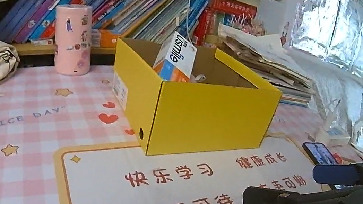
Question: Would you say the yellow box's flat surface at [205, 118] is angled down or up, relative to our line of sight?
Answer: Down.

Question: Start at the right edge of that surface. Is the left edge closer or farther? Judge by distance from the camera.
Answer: Closer.

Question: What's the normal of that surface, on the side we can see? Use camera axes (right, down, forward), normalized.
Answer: x=0.43, y=0.48, z=-0.76

